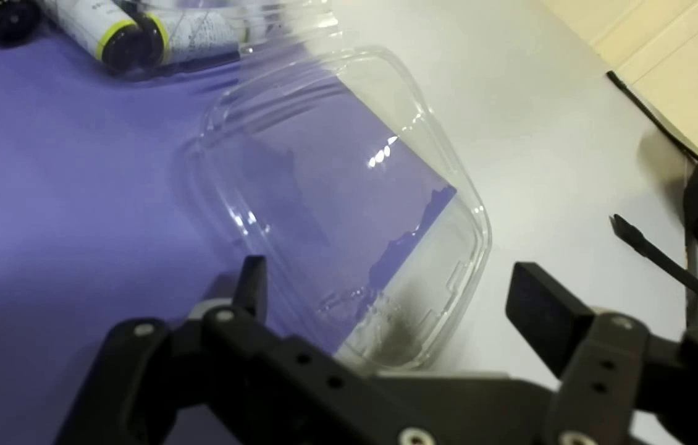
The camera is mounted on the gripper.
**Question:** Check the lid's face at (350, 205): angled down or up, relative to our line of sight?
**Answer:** Up.

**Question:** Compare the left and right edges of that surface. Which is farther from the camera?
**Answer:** Right.

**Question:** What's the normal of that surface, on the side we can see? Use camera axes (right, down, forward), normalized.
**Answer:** (0.54, -0.55, -0.64)

